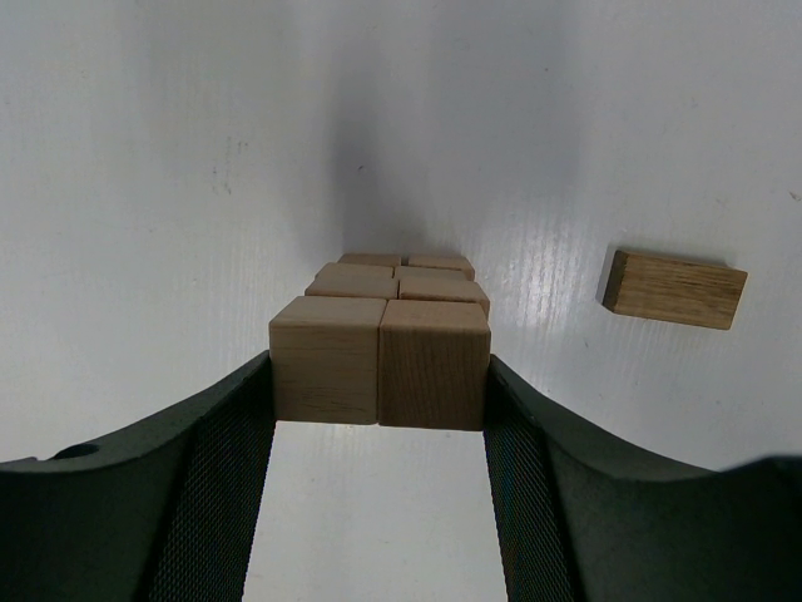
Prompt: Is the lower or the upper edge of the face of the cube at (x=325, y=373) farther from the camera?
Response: the lower edge

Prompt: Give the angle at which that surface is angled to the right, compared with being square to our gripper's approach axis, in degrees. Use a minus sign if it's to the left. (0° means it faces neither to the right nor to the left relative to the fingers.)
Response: 0

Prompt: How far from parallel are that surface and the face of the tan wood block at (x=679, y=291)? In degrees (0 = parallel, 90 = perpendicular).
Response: 5 deg

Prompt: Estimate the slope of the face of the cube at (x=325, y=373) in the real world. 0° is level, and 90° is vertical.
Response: 5 deg

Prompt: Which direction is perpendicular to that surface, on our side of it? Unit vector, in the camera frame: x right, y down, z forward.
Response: (-0.01, 0.16, -0.99)

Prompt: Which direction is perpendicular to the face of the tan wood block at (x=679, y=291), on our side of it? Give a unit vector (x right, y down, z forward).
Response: (-0.02, 0.25, -0.97)

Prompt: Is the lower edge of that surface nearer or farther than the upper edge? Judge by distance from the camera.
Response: farther

